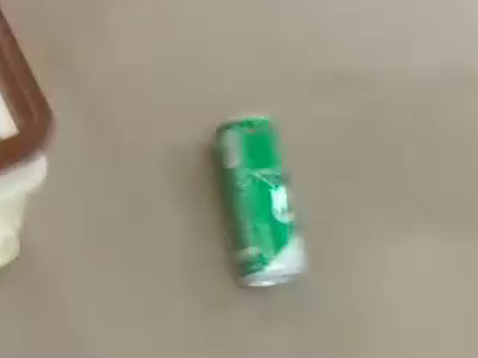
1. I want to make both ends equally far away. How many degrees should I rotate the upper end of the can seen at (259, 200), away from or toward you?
turn it 16° toward me
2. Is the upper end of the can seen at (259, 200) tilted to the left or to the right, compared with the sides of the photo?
to the left
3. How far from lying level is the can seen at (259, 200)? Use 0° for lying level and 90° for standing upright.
1°
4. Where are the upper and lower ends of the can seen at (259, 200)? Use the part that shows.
(243, 116) and (274, 284)
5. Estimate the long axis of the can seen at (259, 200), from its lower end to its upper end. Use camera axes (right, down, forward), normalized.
[-0.16, -0.94, 0.31]
